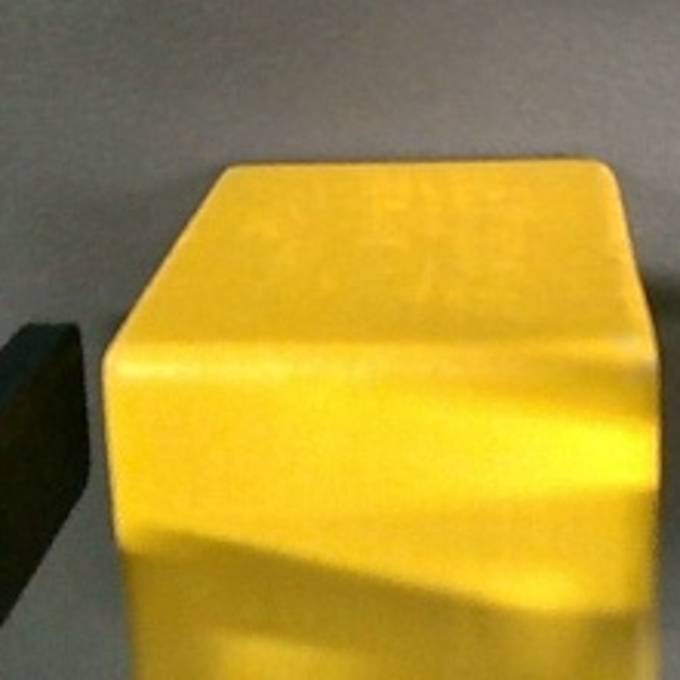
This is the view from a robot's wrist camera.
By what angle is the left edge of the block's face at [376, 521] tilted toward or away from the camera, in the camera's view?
3 deg away
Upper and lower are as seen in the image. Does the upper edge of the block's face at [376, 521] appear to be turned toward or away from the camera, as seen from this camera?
toward
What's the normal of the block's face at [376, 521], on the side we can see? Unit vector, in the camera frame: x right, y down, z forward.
[-0.07, 0.45, -0.89]
